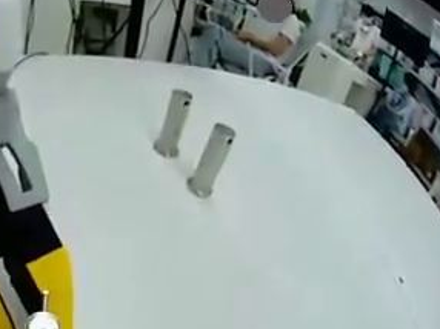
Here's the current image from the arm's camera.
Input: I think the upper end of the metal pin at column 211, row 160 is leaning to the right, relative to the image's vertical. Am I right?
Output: yes
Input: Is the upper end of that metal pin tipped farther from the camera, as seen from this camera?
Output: no
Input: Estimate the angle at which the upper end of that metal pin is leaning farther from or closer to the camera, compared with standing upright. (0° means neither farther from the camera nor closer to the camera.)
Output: 0°
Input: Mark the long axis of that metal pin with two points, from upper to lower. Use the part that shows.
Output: column 226, row 126 and column 195, row 194
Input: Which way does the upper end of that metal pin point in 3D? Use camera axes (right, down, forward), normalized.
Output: (0.41, -0.77, -0.48)
